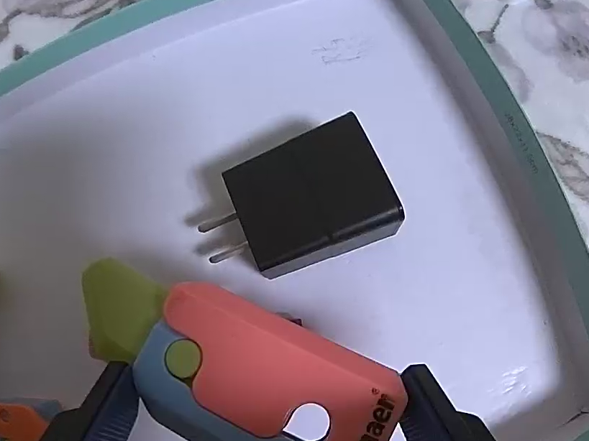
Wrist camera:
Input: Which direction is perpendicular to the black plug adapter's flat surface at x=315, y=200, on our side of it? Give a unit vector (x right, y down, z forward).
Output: x=-0.13, y=-0.24, z=-0.96
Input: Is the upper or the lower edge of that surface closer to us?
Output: The lower edge.
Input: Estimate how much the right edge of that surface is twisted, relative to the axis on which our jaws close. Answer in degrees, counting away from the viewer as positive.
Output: -12
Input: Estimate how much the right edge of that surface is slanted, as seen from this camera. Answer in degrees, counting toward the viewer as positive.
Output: 5
